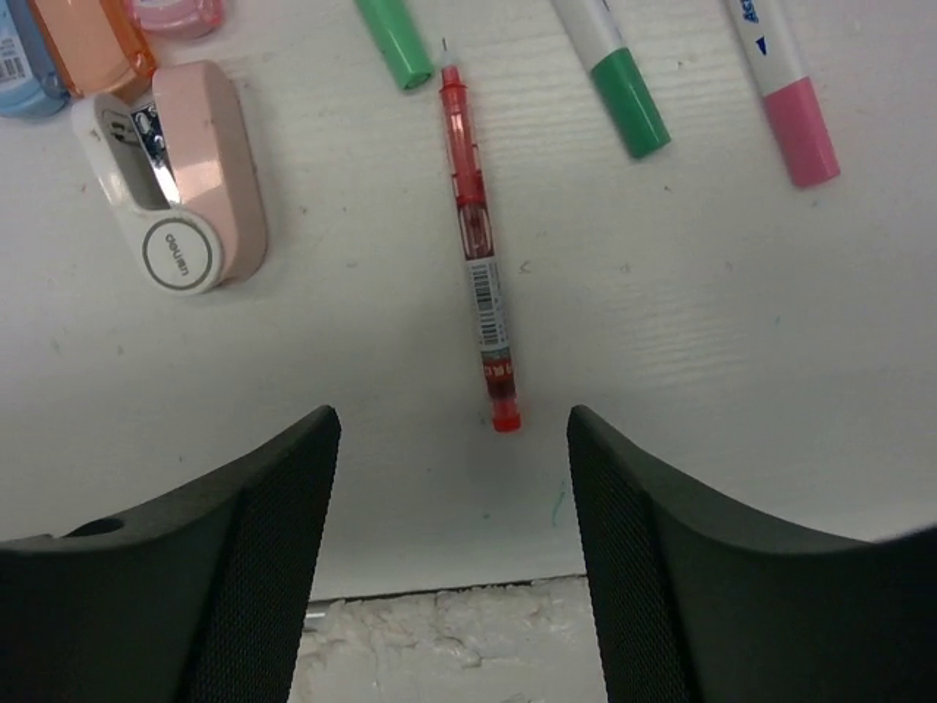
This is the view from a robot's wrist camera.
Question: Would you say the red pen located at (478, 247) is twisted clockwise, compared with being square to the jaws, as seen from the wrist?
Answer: no

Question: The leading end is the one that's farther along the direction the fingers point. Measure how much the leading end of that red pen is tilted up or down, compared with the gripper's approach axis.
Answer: 52 degrees up

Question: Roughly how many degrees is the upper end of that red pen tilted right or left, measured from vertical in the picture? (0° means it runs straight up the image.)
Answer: 9 degrees left

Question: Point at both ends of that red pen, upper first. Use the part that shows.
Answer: (445, 41) and (509, 431)

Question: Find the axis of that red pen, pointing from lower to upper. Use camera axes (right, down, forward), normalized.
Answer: x=-0.17, y=-0.97, z=-0.17

